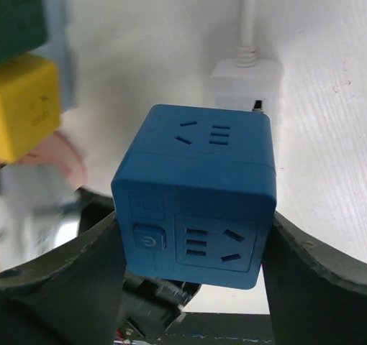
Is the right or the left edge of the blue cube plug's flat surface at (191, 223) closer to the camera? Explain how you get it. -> Normal (right, down, forward): x=-0.17, y=0.57, z=-0.80
Result: Right.
